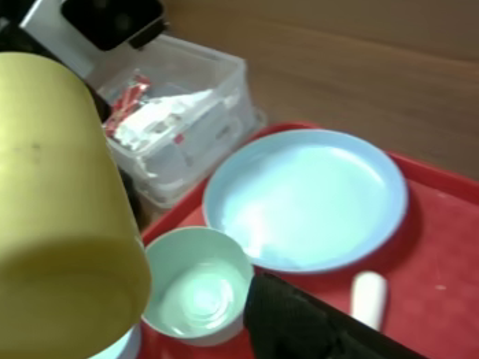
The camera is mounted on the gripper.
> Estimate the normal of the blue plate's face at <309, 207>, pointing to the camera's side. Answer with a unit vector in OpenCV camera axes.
x=-0.26, y=-0.61, z=-0.75
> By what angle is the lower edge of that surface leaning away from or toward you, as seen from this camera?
Toward by 35 deg.
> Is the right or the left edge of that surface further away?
Left.
